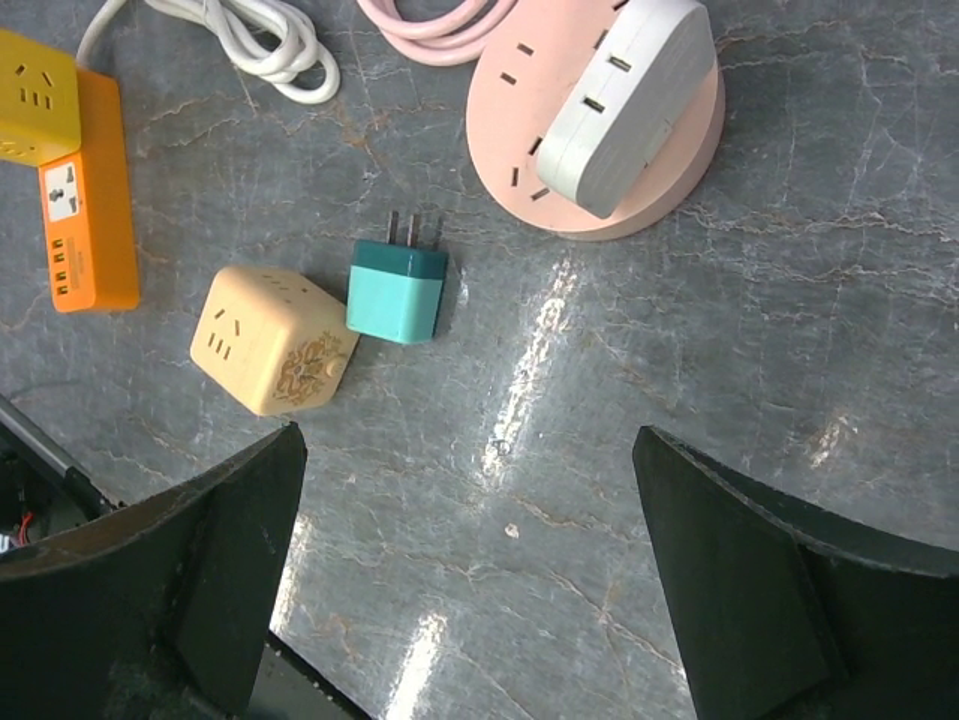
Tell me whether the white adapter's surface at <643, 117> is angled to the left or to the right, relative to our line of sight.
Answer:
to the right
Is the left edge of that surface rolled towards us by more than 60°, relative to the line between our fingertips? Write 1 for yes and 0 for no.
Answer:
0
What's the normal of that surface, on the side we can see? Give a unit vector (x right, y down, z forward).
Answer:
(0.72, 0.60, -0.34)
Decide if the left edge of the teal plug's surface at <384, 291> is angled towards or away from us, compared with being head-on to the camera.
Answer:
away from us
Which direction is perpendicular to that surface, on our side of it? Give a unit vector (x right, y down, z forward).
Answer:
(-0.45, 0.10, -0.89)
